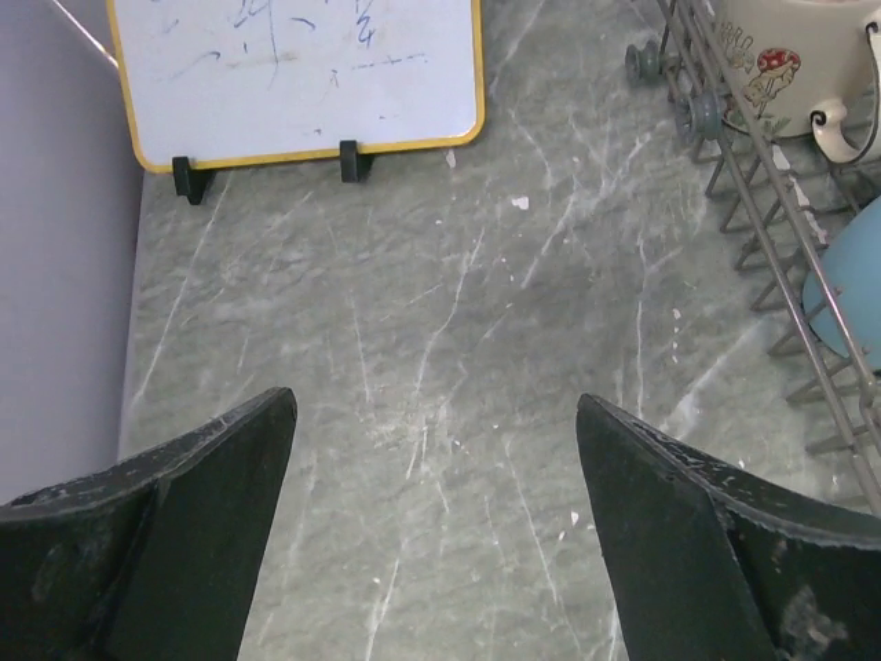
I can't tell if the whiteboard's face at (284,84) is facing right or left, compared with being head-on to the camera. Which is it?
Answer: left
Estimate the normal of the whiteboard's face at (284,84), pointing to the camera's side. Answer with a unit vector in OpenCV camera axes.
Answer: [-0.19, 0.24, -0.95]
